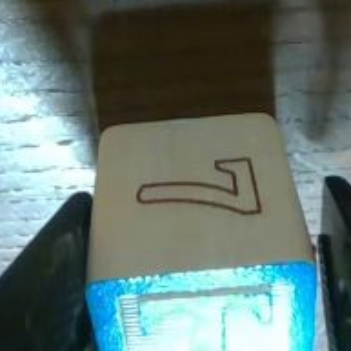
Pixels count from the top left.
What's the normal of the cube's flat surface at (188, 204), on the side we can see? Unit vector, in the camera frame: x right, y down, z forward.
[-0.08, -0.65, -0.76]

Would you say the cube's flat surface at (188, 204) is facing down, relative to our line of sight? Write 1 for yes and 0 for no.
0

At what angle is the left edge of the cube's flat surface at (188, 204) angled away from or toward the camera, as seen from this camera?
5 degrees away

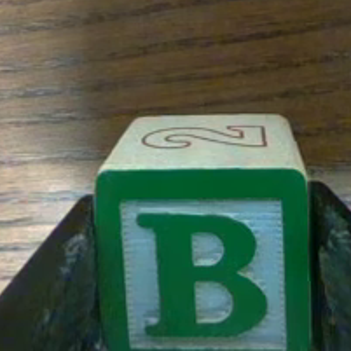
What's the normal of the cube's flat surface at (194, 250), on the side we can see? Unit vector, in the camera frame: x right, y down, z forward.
[-0.09, 0.27, -0.96]

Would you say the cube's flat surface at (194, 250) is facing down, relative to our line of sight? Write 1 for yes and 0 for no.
1

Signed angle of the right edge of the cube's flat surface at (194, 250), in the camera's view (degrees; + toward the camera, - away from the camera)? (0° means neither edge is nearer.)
3

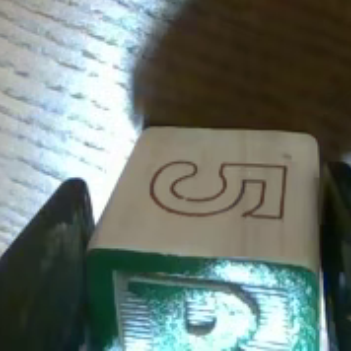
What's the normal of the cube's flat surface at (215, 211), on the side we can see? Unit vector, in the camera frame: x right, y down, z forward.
[-0.04, -0.80, -0.60]

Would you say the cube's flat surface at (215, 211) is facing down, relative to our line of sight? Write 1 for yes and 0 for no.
0

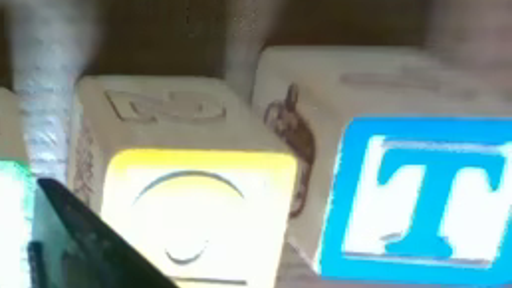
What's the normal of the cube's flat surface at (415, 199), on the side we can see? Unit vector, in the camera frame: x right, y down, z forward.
[0.31, 0.43, -0.85]

